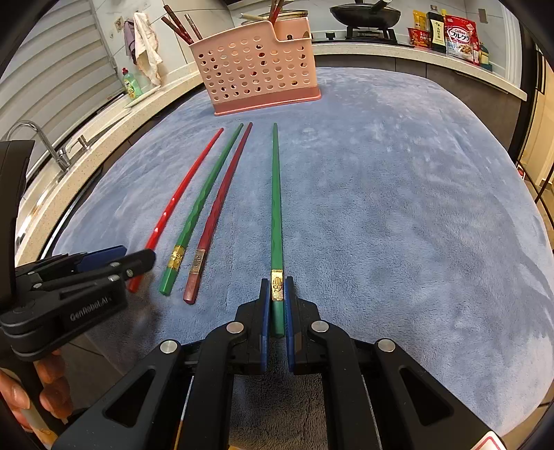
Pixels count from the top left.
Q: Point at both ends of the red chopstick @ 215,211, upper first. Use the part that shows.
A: 251,122 and 187,303
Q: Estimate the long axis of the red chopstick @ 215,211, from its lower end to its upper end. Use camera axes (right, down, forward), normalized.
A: (0.09, -0.78, 0.62)
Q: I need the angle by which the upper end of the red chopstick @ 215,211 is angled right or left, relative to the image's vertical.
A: 20° right
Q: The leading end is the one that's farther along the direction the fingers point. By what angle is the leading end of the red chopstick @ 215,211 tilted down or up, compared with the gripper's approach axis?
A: 39° up
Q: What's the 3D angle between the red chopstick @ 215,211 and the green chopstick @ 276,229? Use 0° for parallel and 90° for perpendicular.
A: 6°
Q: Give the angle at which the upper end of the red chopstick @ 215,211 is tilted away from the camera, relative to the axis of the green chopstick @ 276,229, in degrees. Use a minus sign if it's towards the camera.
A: -3
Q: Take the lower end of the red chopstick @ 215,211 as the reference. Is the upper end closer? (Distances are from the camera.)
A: no
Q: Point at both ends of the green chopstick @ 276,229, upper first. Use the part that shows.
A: 275,123 and 277,336
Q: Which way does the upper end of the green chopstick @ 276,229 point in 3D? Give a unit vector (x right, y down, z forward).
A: (-0.01, -0.78, 0.63)
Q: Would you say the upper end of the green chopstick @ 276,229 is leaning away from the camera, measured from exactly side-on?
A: yes
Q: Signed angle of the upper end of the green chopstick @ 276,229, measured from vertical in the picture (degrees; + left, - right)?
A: 1
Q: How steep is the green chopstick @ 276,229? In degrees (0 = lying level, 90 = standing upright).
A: 1°
